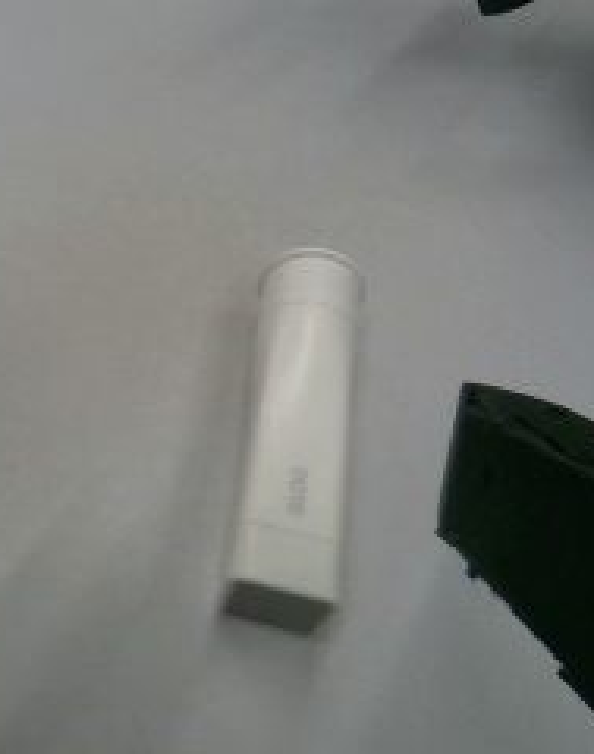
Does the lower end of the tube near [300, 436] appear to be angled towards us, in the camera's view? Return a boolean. true
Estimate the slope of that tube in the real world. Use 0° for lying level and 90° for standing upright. 3°
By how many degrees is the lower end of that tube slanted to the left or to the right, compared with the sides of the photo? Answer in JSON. {"direction": "left", "degrees": 6}
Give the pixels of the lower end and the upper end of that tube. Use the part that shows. [280, 628] and [319, 249]
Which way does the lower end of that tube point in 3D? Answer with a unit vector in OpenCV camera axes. [-0.08, 0.77, -0.64]
